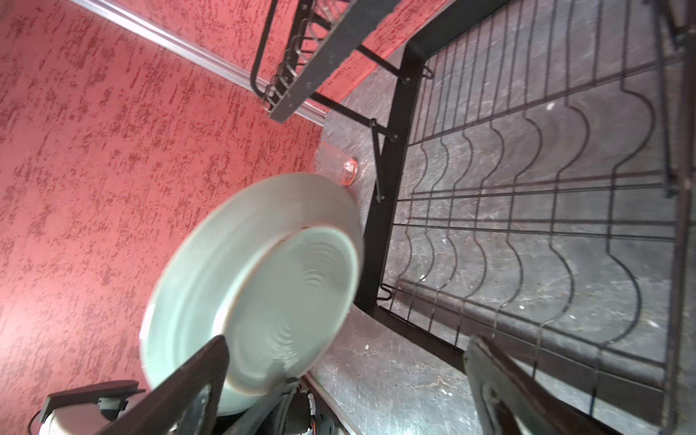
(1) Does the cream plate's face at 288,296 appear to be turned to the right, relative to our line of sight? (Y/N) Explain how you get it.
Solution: Normal (right, down, forward): x=0.72, y=0.34, z=-0.60
Result: Y
